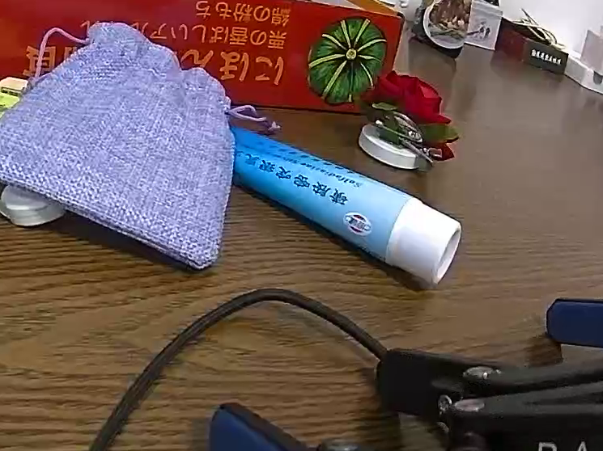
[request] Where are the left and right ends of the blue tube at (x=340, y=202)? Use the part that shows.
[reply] (x=224, y=149) and (x=453, y=260)
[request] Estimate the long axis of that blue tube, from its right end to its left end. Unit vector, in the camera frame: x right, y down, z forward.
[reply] (-0.83, -0.40, 0.38)
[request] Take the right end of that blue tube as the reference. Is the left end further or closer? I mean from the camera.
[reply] Further
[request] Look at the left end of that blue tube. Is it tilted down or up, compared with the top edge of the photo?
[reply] Up
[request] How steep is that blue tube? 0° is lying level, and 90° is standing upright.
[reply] 5 degrees
